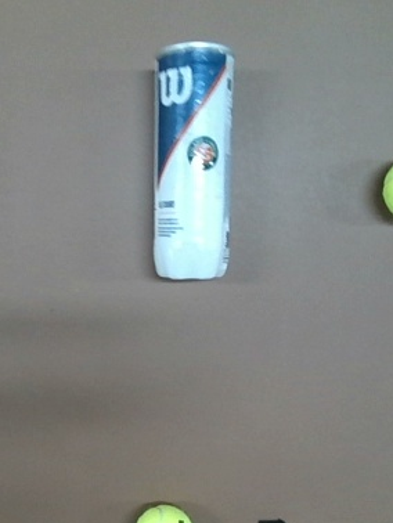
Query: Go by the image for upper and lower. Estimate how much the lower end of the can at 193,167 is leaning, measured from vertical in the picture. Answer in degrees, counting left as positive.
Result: 2
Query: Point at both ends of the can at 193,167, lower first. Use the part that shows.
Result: 190,279 and 197,42
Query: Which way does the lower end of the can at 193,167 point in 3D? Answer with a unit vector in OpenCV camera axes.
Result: (-0.02, 1.00, 0.06)
